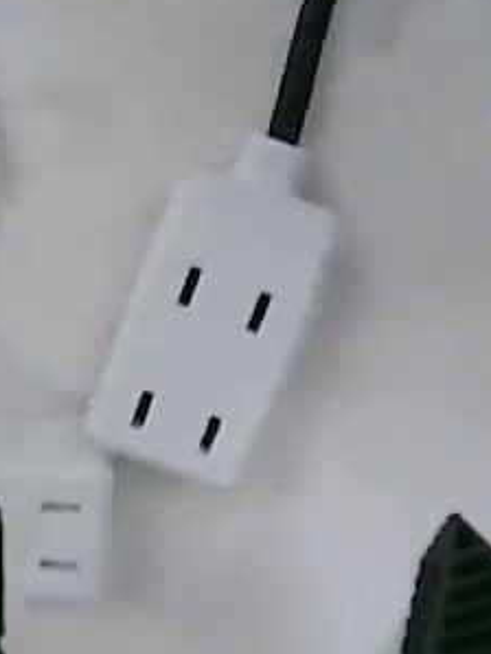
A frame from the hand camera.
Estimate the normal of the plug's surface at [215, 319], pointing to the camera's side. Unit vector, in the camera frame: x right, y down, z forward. x=-0.07, y=0.19, z=-0.98
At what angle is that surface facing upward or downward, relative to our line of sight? Downward by 11°
